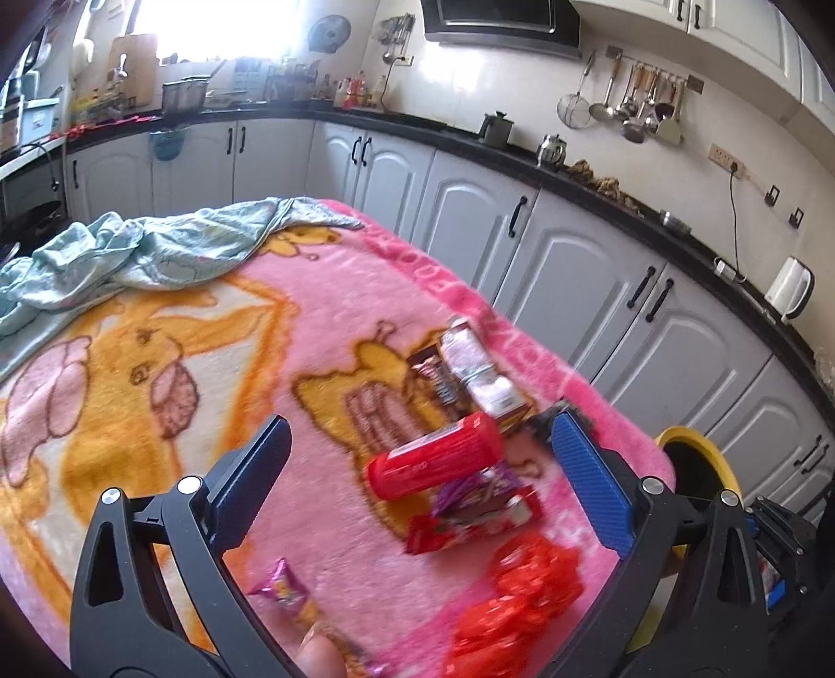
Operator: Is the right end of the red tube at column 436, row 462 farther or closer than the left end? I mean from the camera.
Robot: Closer
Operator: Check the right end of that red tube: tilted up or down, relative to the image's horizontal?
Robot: Up
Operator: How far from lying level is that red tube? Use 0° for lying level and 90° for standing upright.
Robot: 49 deg
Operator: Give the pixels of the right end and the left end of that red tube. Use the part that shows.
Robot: column 502, row 434 and column 368, row 486
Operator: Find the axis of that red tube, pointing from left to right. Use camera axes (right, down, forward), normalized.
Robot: [0.82, -0.48, -0.32]
